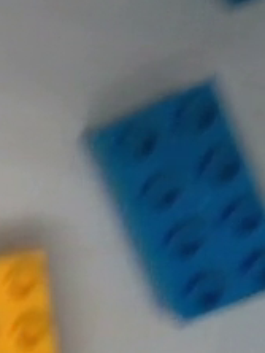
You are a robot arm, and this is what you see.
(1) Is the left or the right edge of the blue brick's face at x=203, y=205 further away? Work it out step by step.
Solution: Normal (right, down, forward): [0.29, 0.06, -0.96]
Result: right
